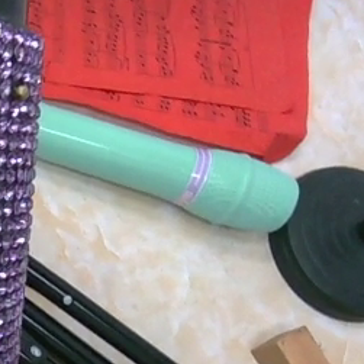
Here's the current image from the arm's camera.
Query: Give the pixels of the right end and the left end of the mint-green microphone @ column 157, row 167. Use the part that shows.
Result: column 292, row 212 and column 34, row 126
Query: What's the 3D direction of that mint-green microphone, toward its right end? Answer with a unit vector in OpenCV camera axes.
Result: x=0.90, y=0.35, z=0.24
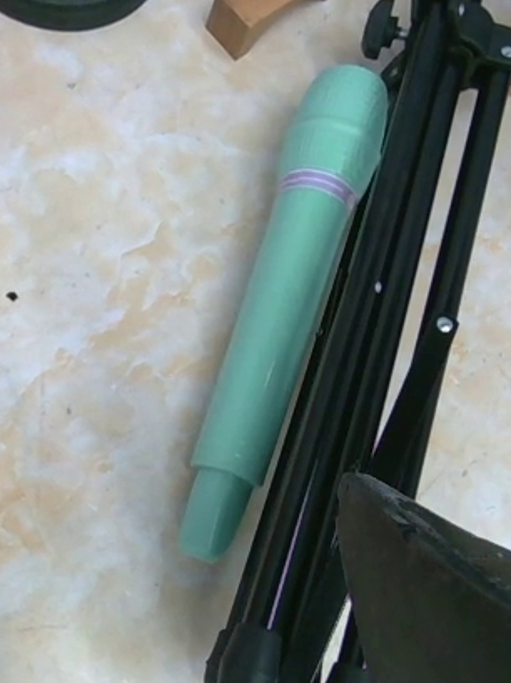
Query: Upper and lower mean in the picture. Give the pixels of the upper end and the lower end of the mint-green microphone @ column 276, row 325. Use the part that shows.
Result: column 359, row 67 and column 200, row 558
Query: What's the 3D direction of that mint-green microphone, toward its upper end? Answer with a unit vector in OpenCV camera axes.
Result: x=0.29, y=-0.90, z=0.31
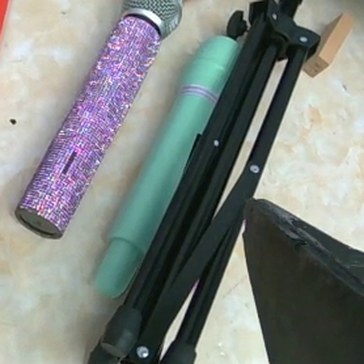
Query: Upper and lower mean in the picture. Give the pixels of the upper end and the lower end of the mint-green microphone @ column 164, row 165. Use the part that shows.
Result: column 224, row 35 and column 104, row 294
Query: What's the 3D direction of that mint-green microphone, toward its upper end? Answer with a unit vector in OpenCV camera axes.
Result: x=0.36, y=-0.82, z=0.44
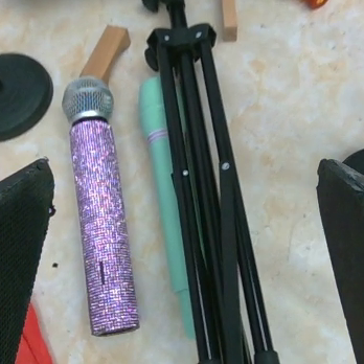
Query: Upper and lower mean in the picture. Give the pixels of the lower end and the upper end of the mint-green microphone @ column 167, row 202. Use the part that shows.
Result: column 189, row 338 and column 147, row 78
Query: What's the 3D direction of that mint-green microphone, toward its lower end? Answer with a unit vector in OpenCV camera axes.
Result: x=0.17, y=0.93, z=-0.32
